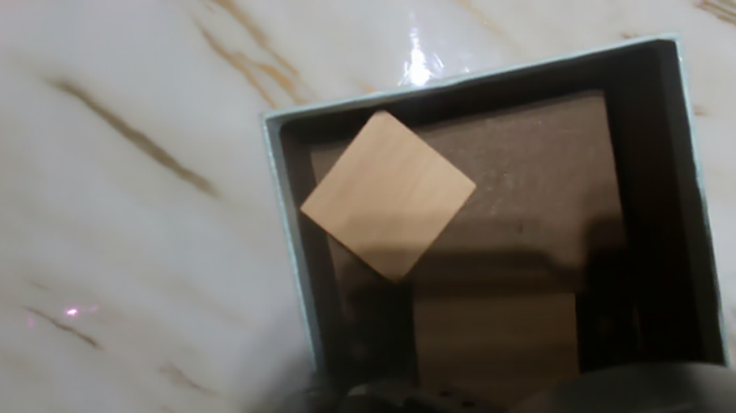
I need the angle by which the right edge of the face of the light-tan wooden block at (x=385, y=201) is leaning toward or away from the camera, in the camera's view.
6 degrees toward the camera

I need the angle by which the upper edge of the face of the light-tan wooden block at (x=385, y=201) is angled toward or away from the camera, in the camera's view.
1 degree toward the camera

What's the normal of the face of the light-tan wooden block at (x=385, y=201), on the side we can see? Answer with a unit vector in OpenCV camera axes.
x=-0.13, y=0.02, z=-0.99

